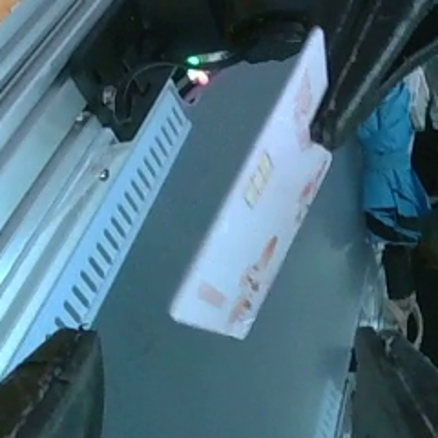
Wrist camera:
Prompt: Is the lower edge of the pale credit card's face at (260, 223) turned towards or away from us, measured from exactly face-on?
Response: away

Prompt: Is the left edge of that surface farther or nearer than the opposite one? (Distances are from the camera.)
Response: nearer

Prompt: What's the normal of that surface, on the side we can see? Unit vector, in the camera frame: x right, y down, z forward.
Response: [0.86, 0.33, -0.39]

